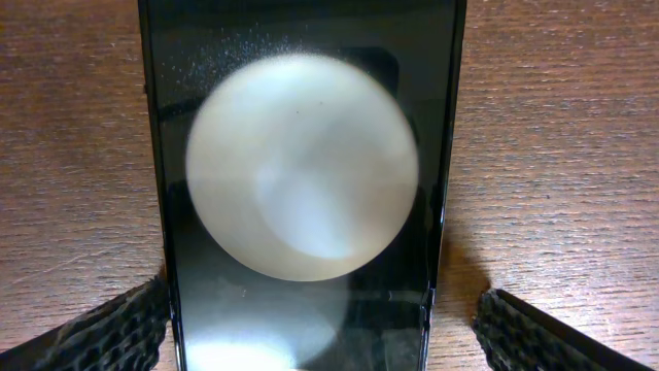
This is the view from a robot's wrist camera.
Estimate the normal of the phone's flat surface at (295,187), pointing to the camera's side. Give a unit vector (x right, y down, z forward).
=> [0.01, 0.23, -0.97]
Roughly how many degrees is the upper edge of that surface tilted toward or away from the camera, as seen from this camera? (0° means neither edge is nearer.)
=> 14° toward
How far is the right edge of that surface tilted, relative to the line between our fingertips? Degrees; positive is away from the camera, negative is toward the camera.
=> 1
